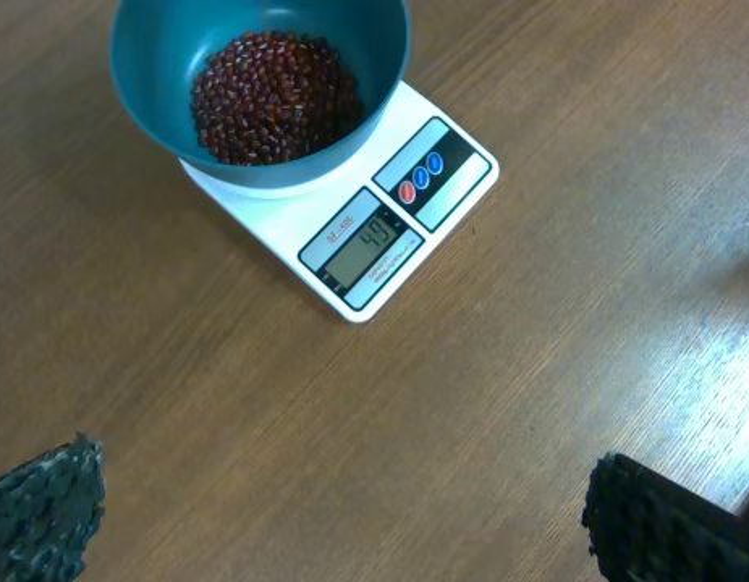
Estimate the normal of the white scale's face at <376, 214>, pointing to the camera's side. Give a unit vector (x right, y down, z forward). (0.10, -0.18, -0.98)
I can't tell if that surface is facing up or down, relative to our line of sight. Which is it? up
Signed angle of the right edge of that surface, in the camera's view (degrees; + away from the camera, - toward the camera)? 6
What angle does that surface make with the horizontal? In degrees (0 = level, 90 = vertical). 6 deg
